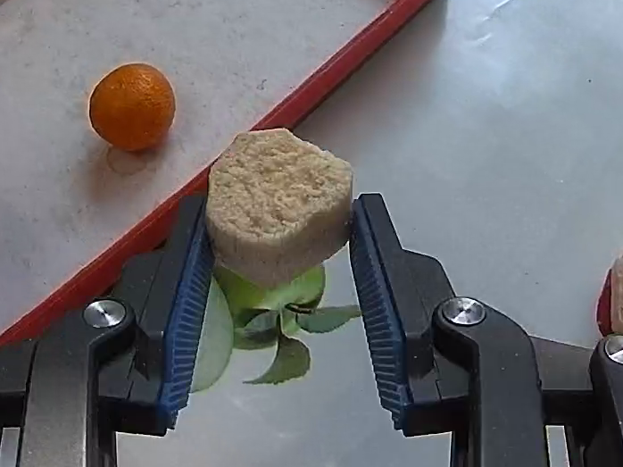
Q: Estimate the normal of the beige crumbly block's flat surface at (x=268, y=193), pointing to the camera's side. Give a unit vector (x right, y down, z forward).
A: [-0.09, -0.34, -0.93]
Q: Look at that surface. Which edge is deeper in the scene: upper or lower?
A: The upper edge.
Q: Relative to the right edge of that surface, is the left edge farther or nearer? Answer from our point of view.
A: Farther.
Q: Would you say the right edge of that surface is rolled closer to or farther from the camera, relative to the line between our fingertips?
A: Closer to the camera.
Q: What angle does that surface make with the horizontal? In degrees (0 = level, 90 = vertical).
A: 1°.
